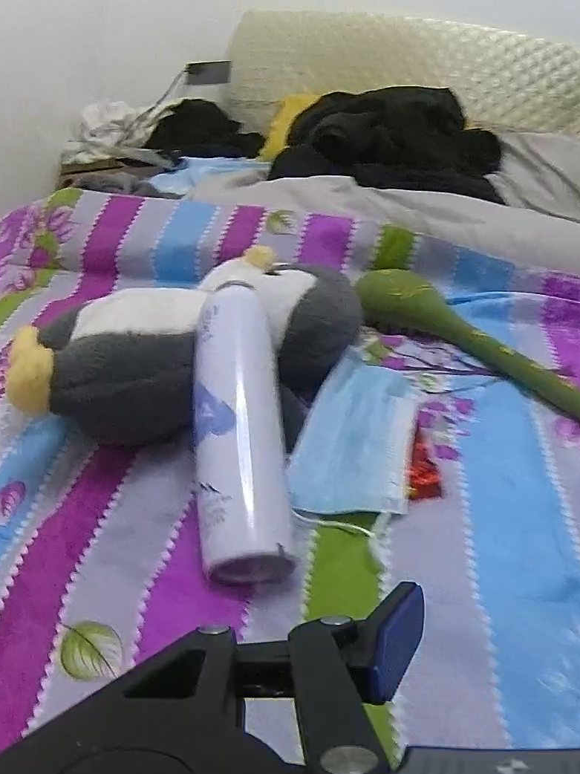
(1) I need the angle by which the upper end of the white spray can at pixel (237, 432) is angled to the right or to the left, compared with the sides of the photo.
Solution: 3 degrees left
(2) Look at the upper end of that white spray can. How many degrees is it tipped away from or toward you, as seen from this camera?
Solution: 34 degrees away
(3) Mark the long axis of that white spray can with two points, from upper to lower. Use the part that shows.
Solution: (235, 281) and (253, 582)
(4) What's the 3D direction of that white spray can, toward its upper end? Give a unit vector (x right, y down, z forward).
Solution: x=-0.09, y=-0.81, z=0.58
